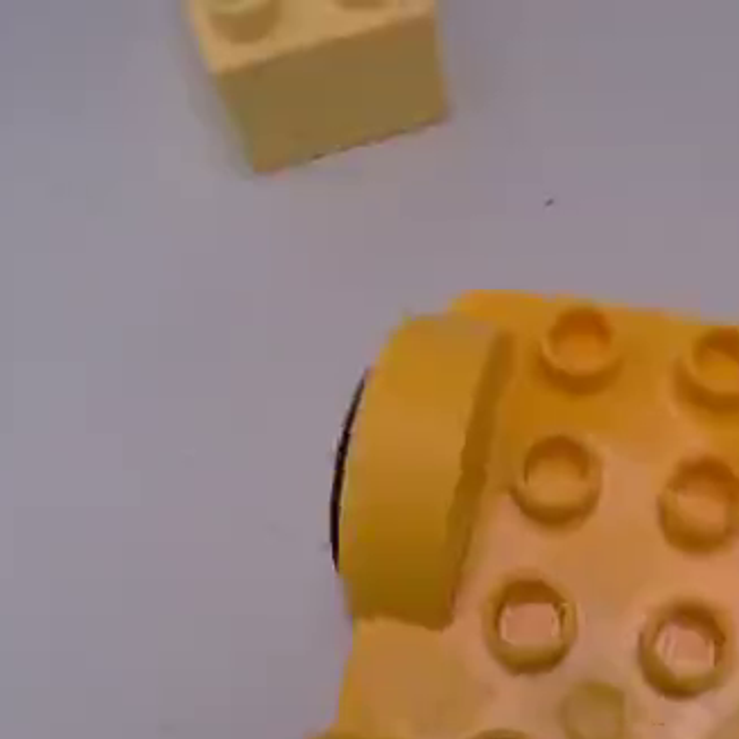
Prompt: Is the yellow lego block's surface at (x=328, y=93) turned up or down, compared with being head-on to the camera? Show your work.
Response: Normal (right, down, forward): x=0.25, y=0.77, z=-0.59
Result: down

